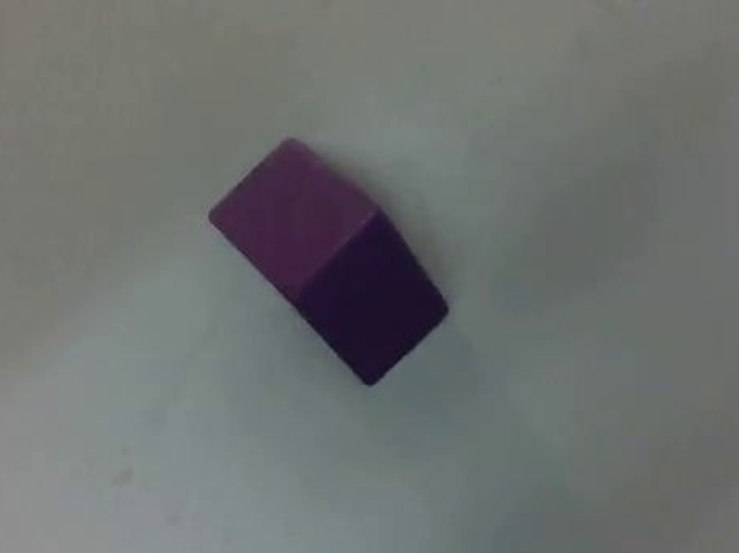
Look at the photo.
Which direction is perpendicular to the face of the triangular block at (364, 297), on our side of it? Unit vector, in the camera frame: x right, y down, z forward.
(0.52, 0.54, -0.66)
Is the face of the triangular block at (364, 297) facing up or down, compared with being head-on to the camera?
Down.
